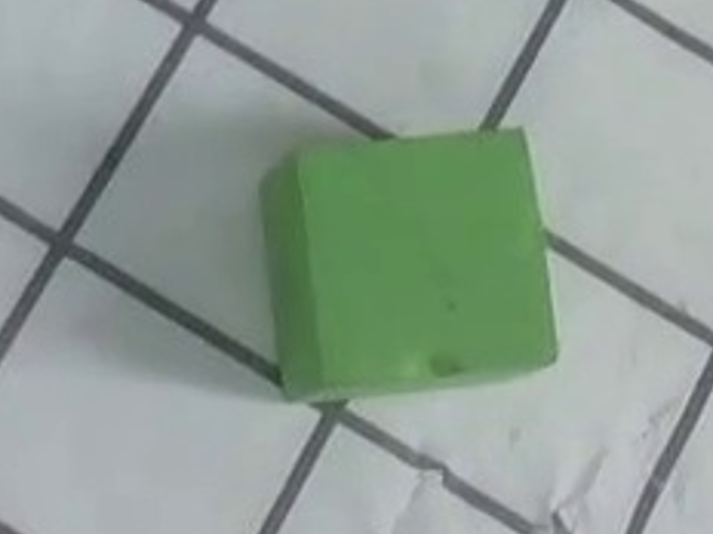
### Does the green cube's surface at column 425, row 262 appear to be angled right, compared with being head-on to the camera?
Yes.

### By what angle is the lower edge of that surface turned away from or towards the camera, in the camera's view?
Towards the camera by 8°.

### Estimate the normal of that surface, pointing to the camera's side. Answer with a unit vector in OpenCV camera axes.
(0.17, -0.13, -0.98)

